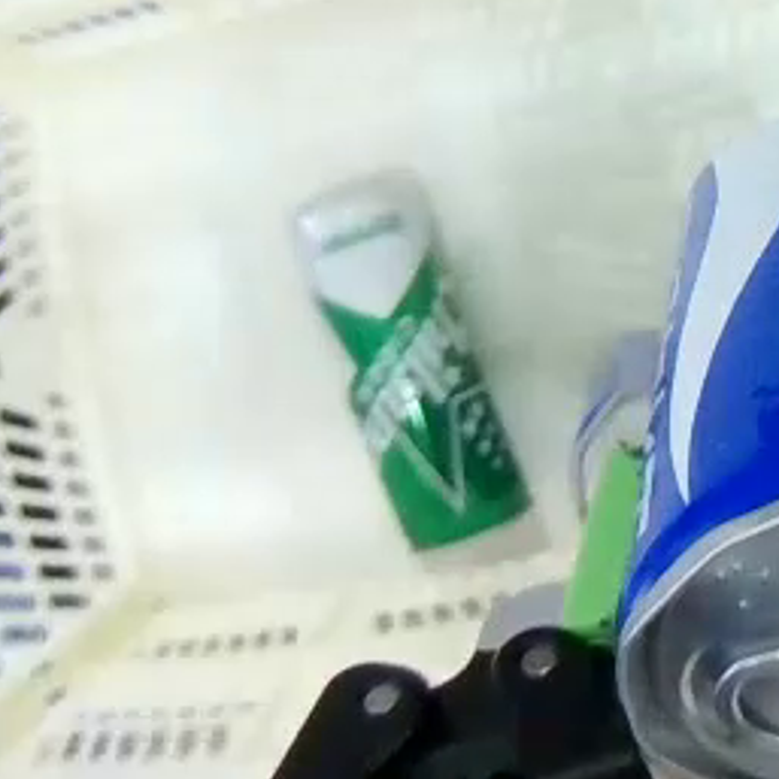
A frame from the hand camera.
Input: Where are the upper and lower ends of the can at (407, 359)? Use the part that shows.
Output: (347, 183) and (475, 532)
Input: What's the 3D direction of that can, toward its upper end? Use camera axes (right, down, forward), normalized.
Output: (-0.34, -0.94, -0.07)
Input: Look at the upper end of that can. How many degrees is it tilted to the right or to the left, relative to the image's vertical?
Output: Left by 20 degrees
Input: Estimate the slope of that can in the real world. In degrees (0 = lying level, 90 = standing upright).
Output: 1 degree
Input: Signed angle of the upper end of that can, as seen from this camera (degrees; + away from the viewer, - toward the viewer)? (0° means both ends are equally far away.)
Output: -3
